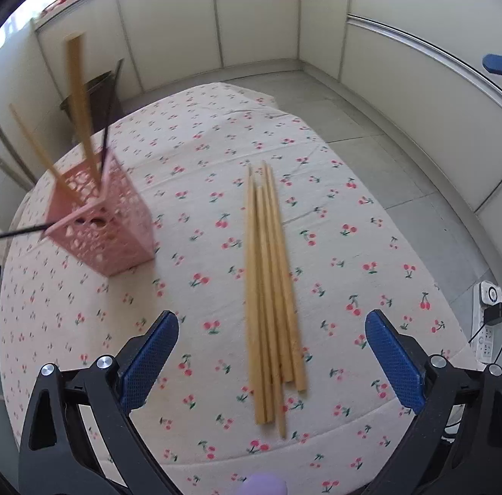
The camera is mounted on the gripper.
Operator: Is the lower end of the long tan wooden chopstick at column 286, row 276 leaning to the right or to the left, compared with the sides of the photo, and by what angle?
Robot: To the right by 8°
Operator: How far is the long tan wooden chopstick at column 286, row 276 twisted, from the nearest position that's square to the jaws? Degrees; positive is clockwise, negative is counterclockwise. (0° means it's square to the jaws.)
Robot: -9
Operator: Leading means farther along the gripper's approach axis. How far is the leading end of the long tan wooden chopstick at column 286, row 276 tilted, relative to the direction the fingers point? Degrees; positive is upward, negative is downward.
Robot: 46
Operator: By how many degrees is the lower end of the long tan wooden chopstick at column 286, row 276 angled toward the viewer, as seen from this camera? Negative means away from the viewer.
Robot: 28
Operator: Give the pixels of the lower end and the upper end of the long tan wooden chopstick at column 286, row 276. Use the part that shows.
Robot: column 301, row 391 and column 268, row 161
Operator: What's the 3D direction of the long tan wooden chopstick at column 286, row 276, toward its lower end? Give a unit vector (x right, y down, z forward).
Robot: x=0.07, y=0.87, z=-0.49
